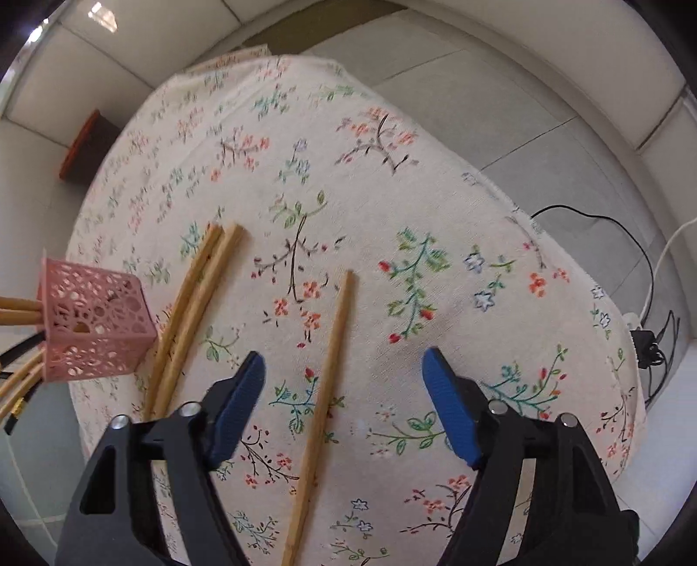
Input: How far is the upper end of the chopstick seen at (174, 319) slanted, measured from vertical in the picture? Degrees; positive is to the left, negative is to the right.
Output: -20
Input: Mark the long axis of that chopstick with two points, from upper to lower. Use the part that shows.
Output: (218, 224) and (146, 419)
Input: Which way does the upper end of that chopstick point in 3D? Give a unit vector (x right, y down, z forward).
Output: [0.50, -0.87, -0.01]
